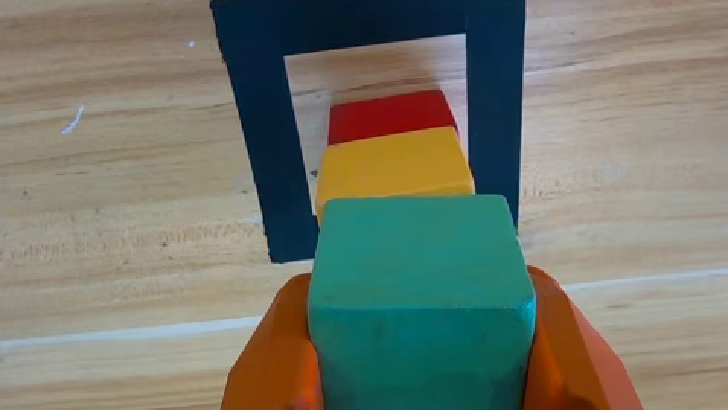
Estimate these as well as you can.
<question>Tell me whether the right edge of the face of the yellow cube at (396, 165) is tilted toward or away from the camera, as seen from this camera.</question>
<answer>Toward</answer>
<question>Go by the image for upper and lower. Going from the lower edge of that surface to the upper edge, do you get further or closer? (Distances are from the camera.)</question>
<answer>Further</answer>
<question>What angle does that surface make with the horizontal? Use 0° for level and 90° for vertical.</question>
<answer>86°</answer>
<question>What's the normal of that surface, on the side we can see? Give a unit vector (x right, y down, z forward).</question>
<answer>x=-0.18, y=-0.83, z=-0.52</answer>
